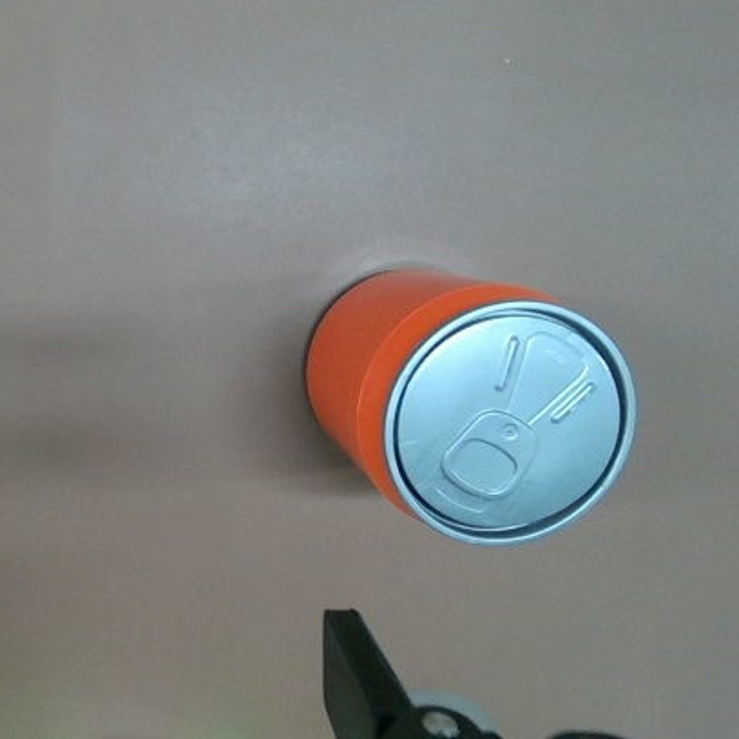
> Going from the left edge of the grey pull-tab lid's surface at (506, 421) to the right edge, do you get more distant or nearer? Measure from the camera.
More distant
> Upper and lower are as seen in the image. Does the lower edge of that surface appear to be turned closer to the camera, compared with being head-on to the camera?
No
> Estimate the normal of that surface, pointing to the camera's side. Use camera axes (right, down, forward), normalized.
[0.27, 0.19, -0.94]
